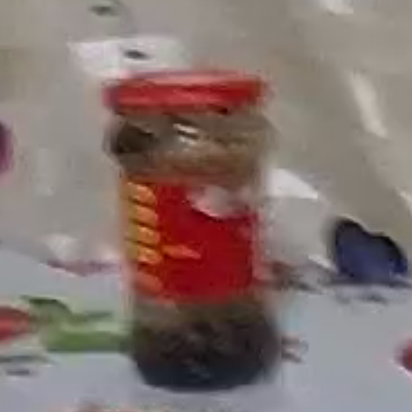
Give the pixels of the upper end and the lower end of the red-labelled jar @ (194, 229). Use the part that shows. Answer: (185, 70) and (202, 391)
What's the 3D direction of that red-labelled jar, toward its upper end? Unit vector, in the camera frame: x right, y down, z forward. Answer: (-0.04, -0.97, -0.25)
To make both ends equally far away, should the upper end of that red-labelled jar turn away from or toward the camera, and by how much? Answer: turn it 16° away from the camera
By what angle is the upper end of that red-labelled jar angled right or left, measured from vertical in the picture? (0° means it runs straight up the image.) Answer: 3° left
